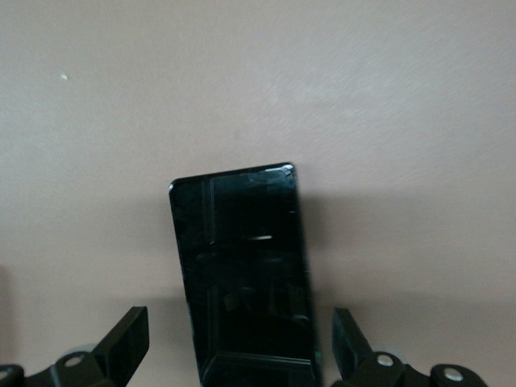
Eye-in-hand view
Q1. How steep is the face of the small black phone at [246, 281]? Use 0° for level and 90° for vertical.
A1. 2 deg

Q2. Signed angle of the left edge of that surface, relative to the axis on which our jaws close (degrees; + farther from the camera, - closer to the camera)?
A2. 7

